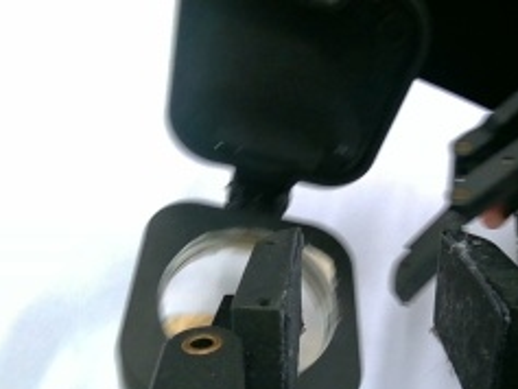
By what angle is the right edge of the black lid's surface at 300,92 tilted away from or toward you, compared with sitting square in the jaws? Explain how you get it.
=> Normal (right, down, forward): (-0.06, 0.65, -0.76)
Line between the fingertips: (0.99, -0.01, -0.13)
Result: Away by 2°.
